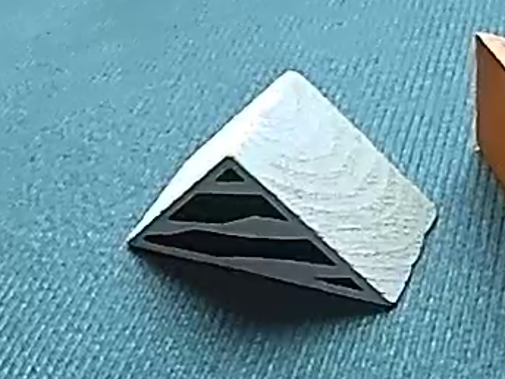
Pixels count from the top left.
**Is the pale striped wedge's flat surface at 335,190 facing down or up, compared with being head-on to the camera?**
up

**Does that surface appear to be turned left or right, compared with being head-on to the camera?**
right

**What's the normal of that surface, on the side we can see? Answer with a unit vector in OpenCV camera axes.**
[0.55, -0.45, -0.70]

